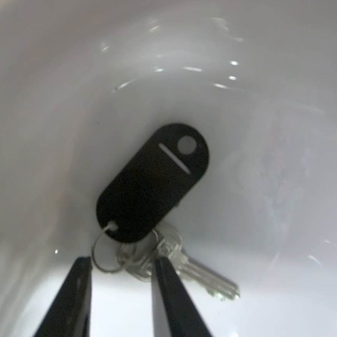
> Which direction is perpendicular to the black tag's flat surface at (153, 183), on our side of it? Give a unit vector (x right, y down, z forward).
[0.17, 0.37, -0.91]
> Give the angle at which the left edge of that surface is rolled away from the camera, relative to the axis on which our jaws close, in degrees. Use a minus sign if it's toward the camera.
2
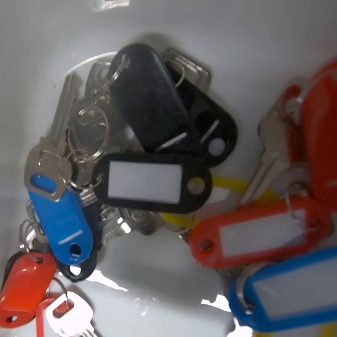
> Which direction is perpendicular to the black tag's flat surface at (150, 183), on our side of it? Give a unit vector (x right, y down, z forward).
[0.04, 0.02, -1.00]
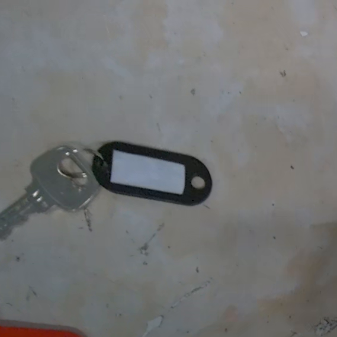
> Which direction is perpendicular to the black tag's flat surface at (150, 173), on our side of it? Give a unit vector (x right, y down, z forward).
[-0.15, -0.41, -0.90]
